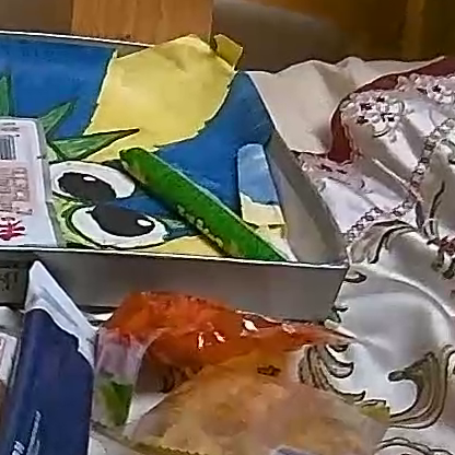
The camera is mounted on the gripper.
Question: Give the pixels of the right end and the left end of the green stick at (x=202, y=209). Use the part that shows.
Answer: (x=279, y=269) and (x=122, y=152)

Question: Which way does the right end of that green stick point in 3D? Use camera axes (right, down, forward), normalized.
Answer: x=0.68, y=0.51, z=-0.53

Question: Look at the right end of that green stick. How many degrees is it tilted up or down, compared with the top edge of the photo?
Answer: Down by 37 deg

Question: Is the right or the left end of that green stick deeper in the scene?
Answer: The left end

